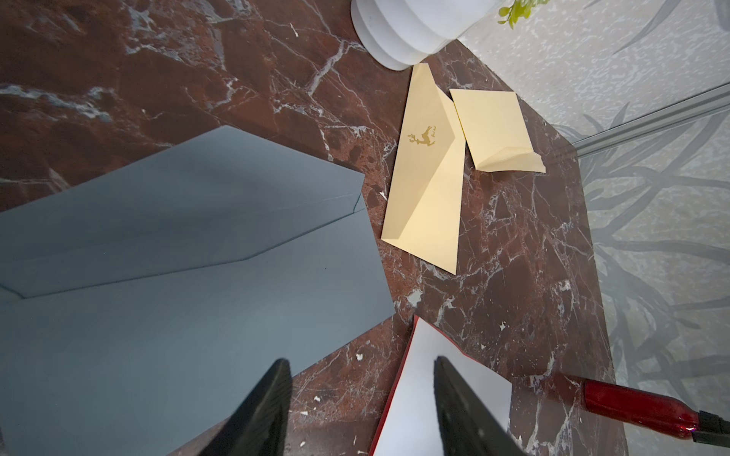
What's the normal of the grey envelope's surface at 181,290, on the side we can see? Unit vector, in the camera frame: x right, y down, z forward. [0.56, -0.18, -0.81]
